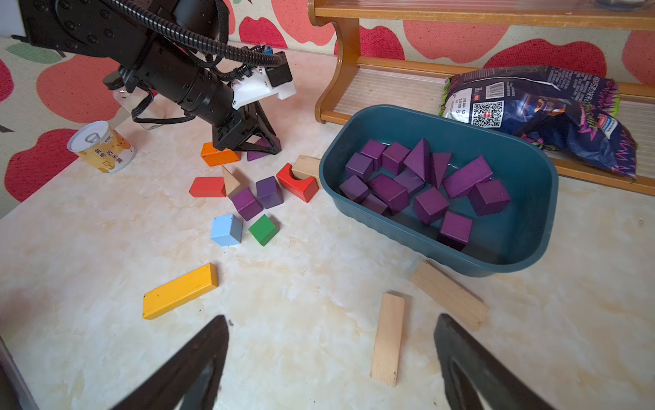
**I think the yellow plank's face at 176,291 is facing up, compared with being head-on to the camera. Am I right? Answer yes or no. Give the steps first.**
Normal (right, down, forward): (-0.15, -0.50, -0.85)
Result: yes

